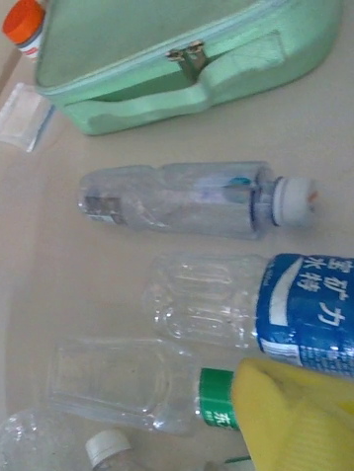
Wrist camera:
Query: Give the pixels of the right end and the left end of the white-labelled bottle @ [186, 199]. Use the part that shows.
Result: [316, 204] and [78, 196]
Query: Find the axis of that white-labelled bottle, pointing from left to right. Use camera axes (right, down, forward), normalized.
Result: (0.92, 0.09, -0.38)
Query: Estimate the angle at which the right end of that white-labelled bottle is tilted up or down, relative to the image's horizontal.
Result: Down by 2°.
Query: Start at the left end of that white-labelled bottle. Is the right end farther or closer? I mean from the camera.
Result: Closer.
